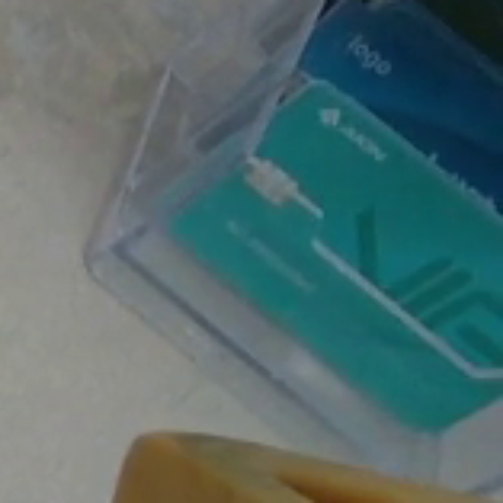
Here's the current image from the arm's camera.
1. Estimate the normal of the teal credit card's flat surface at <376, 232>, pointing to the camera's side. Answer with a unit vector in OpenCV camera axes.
(0.08, 0.49, -0.87)
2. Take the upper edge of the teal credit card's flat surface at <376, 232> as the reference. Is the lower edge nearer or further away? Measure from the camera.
further away
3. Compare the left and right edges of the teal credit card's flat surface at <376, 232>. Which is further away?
right
